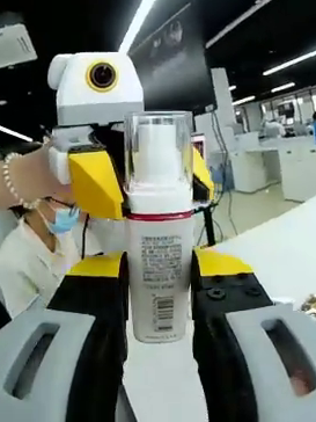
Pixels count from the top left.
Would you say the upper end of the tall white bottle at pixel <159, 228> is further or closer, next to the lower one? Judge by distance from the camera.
Closer
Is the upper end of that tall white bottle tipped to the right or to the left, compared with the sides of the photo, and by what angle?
2 degrees left
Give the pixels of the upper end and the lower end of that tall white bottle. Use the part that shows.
<155, 112> and <162, 342>
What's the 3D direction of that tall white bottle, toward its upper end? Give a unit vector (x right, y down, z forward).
(-0.03, -0.97, -0.25)
